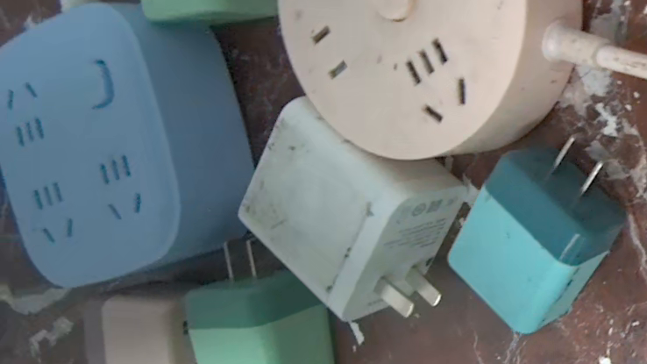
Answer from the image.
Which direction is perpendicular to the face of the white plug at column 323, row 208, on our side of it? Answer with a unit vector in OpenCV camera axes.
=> [-0.79, 0.13, -0.60]
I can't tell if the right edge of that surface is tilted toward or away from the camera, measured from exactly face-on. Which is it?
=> toward the camera
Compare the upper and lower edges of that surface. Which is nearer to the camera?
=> the upper edge
